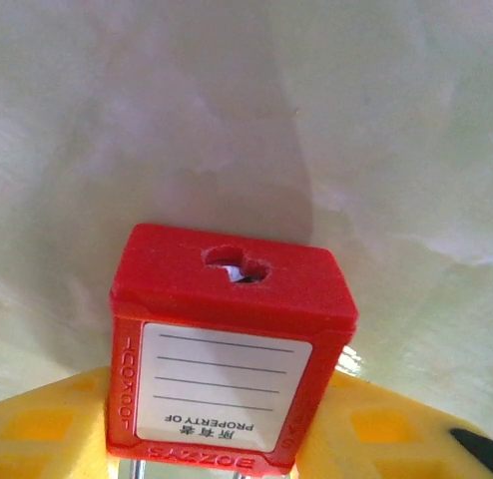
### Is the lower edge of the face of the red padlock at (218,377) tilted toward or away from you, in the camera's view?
Away

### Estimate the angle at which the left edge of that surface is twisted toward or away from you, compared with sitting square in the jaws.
1 deg away

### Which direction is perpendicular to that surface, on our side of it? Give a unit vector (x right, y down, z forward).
(0.07, 0.45, -0.89)

